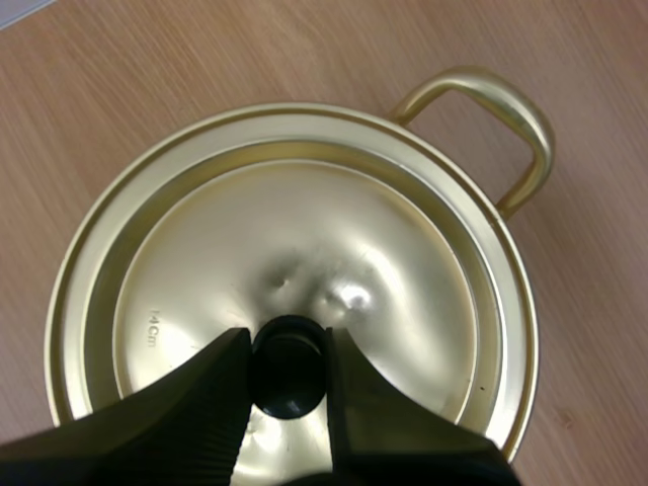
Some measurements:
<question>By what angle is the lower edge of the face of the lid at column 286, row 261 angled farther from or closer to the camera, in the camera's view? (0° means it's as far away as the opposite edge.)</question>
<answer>5° farther</answer>
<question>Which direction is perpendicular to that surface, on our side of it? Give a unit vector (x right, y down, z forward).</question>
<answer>(-0.03, 0.04, -1.00)</answer>
